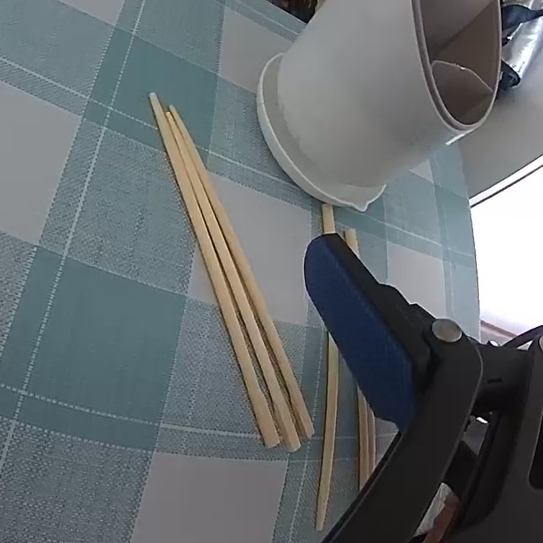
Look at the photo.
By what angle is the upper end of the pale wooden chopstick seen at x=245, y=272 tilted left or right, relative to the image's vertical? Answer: 23° left
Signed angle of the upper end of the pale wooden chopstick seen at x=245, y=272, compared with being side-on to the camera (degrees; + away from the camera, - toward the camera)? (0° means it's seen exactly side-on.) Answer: -1
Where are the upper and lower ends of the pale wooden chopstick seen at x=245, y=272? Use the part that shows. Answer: x=171, y=106 and x=311, y=436
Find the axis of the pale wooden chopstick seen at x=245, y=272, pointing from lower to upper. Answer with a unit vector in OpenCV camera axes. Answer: [-0.41, -0.91, -0.04]
